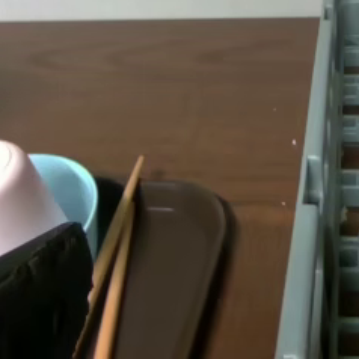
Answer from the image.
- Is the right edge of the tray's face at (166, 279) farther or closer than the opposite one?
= Closer
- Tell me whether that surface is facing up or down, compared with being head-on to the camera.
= Up
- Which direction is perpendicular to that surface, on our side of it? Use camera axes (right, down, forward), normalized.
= [-0.18, -0.75, -0.64]
